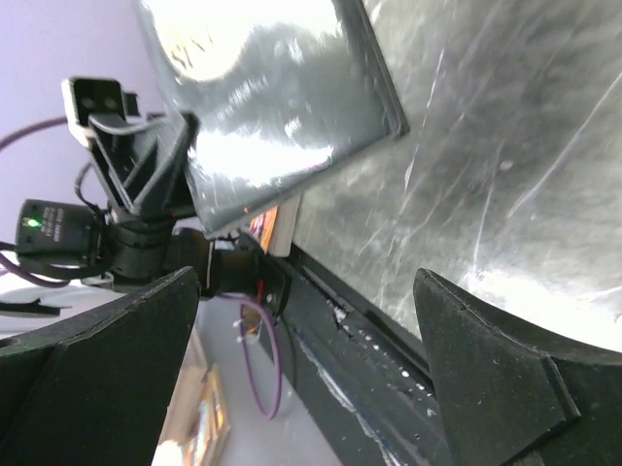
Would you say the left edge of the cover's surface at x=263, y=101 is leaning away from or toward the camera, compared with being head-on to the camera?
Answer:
Away from the camera.
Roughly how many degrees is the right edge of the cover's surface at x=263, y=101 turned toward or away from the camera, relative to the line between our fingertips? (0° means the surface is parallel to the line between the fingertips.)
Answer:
Toward the camera by 38 degrees.
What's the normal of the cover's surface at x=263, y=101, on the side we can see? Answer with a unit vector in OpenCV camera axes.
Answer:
[-0.64, 0.17, -0.75]
